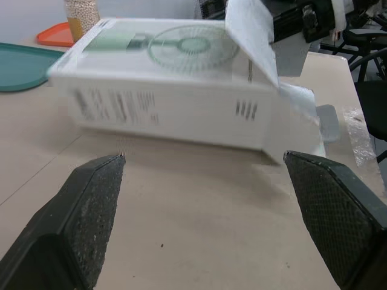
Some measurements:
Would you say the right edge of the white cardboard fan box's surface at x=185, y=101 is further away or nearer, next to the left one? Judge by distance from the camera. Nearer.
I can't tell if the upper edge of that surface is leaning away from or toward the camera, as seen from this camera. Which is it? Toward.
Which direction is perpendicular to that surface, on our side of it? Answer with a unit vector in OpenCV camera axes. [-0.20, 0.64, -0.74]
